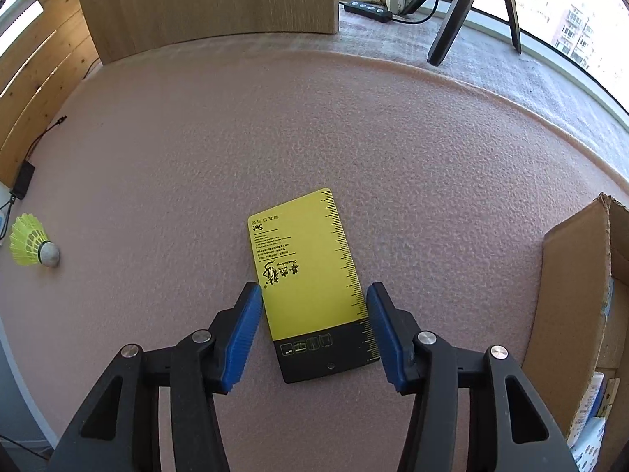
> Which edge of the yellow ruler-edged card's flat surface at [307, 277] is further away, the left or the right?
left
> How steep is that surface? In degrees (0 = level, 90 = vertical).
1°
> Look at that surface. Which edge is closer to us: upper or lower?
lower
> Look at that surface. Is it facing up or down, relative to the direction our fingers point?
up
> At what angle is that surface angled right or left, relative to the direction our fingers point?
left by 9°
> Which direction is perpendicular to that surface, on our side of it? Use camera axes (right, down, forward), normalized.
x=-0.12, y=-0.30, z=-0.95
